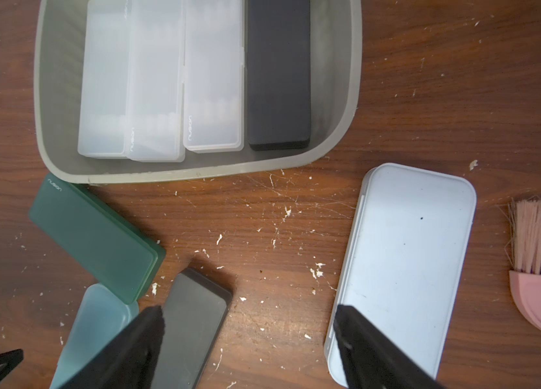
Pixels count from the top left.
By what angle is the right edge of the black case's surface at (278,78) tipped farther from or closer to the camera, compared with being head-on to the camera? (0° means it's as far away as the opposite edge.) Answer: Closer to the camera by 7°.
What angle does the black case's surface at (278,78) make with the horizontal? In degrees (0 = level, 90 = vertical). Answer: 5°.
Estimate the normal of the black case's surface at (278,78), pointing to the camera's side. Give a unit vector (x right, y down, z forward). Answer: x=-0.13, y=-0.03, z=-0.99
